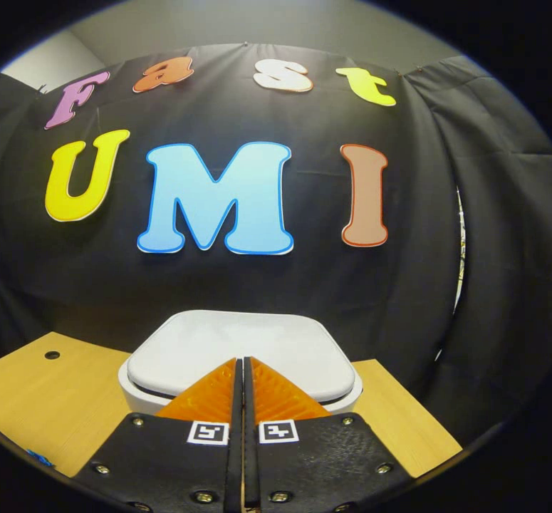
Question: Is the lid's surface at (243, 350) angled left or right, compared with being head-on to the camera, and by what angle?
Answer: 6° right.

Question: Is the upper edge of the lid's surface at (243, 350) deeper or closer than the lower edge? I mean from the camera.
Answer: Deeper.

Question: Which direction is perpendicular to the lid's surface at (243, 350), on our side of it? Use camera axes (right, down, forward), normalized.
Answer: (0.07, -1.00, -0.06)

